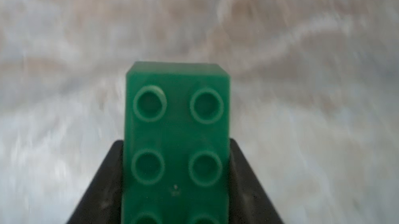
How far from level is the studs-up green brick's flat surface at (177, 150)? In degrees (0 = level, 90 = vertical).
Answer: 7°.
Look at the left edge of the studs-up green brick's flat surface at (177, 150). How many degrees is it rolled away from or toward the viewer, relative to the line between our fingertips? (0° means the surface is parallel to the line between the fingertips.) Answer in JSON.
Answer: {"direction": "toward", "degrees": 1}
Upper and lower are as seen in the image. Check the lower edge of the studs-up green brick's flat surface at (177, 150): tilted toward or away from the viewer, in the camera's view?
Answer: Away.
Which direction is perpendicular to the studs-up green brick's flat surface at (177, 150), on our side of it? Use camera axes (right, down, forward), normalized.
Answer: x=0.11, y=0.31, z=-0.94
